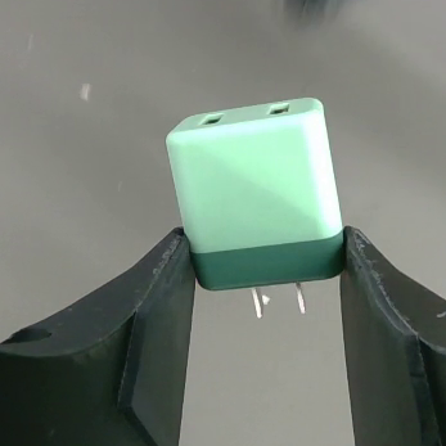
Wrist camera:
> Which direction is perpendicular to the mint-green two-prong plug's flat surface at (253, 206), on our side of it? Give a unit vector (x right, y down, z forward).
[-0.13, 0.34, -0.93]
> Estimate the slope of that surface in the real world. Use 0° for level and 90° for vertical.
27°
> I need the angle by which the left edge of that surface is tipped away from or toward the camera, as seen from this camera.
4° away
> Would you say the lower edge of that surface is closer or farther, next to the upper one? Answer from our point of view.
farther
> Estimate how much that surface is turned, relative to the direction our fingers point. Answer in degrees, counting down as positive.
-35
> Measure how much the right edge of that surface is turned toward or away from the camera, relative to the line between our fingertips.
2° toward
